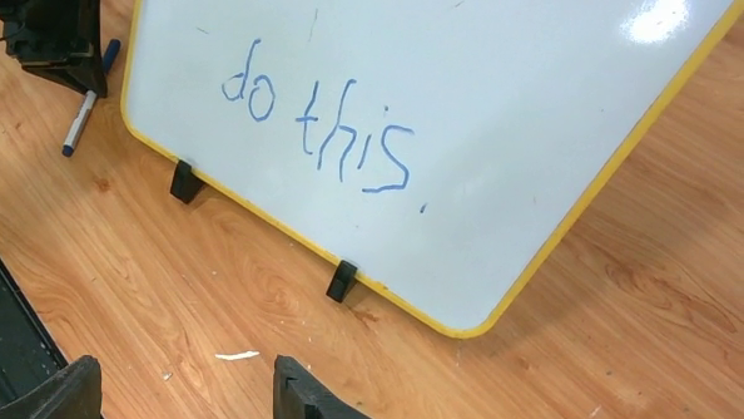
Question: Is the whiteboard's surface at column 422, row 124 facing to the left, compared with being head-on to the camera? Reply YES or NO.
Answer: YES

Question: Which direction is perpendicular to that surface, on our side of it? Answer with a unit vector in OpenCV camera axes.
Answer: [-0.40, 0.24, -0.88]

